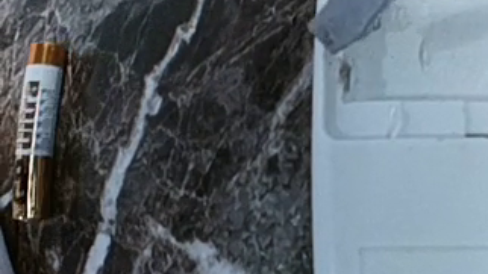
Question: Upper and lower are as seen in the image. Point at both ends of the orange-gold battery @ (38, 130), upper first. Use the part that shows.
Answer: (51, 42) and (33, 218)

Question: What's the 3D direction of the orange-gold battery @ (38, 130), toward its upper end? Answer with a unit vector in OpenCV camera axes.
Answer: [0.05, -0.98, 0.17]

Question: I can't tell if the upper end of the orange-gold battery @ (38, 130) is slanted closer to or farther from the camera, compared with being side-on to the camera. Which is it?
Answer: Farther

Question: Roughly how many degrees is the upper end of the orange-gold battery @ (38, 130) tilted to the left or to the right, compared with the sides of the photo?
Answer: Right by 6°

